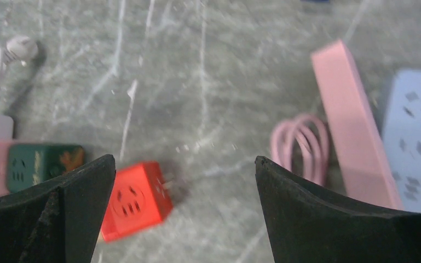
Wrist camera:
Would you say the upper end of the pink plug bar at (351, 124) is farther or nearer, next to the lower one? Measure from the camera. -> Farther.
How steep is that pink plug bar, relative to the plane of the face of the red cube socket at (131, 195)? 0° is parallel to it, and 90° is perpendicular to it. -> 9°.
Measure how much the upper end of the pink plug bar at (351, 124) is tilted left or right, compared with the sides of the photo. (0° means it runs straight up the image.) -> 15° left.
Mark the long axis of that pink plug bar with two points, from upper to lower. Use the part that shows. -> (329, 44) and (374, 210)
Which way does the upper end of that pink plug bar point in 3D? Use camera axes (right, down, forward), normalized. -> x=-0.10, y=-0.96, z=0.25
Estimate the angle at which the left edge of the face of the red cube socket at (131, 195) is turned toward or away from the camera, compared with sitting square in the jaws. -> 7° away from the camera.
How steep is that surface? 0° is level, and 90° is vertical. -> 7°.
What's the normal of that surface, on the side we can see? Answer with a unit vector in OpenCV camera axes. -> x=-0.06, y=-0.10, z=-0.99
